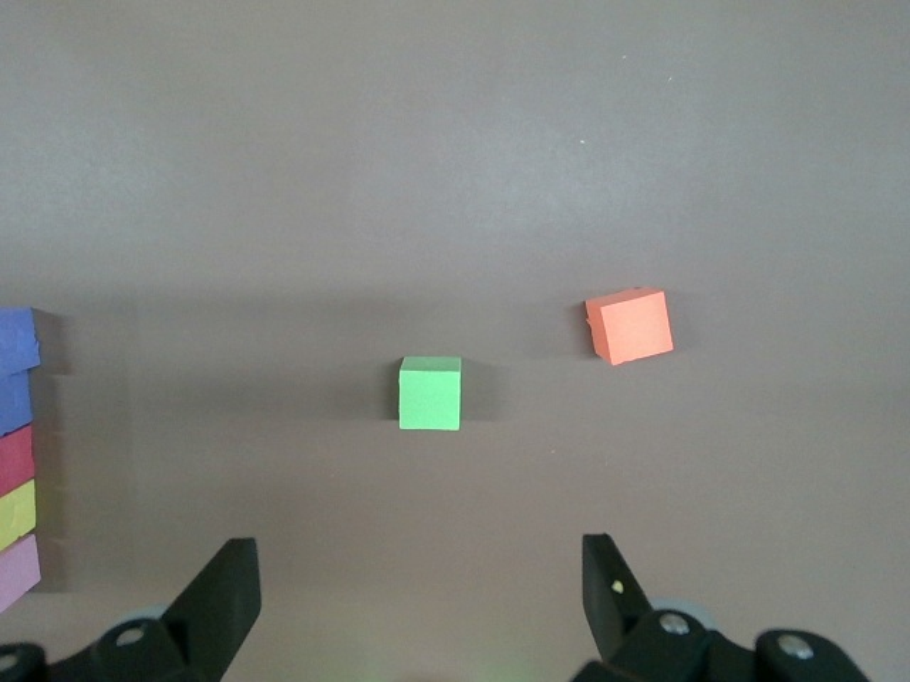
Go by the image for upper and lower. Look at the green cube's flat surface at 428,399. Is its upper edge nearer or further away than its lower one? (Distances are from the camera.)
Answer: nearer
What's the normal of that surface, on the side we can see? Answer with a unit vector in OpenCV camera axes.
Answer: [0.02, 0.19, -0.98]
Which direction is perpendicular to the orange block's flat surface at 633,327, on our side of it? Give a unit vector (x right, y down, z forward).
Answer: [0.01, 0.18, -0.98]
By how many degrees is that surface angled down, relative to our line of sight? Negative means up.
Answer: 10
